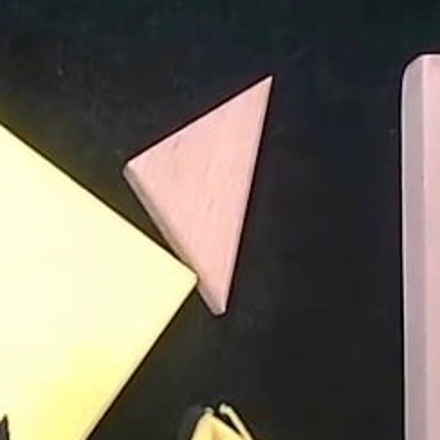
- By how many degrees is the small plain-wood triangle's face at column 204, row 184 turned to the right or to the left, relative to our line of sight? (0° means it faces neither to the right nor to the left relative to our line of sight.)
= 17° right
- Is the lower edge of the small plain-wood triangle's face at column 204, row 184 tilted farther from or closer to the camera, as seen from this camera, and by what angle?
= 16° closer
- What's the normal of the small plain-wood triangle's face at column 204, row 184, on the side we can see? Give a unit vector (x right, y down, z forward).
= x=0.30, y=-0.23, z=-0.93
